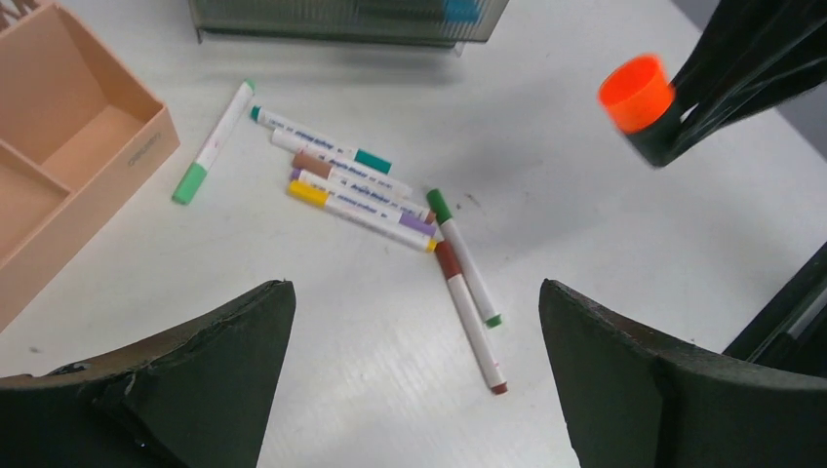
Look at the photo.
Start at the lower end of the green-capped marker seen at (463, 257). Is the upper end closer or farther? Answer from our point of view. Farther.
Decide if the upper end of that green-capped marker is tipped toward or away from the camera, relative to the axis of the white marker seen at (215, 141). Toward the camera.
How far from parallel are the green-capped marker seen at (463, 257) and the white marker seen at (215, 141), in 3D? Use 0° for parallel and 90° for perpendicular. 37 degrees.
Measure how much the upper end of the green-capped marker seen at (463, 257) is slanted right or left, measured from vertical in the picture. Left by 25 degrees.
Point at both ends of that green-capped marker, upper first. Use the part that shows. (432, 189) and (496, 326)
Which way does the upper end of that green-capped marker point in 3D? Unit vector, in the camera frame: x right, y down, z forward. x=-0.38, y=-0.87, z=0.31
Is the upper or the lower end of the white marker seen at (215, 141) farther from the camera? The upper end.
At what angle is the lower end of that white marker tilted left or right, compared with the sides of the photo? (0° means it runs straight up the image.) Left by 32 degrees.
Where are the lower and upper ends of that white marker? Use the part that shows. (177, 202) and (252, 81)
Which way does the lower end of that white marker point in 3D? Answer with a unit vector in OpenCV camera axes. x=-0.23, y=0.84, z=-0.48
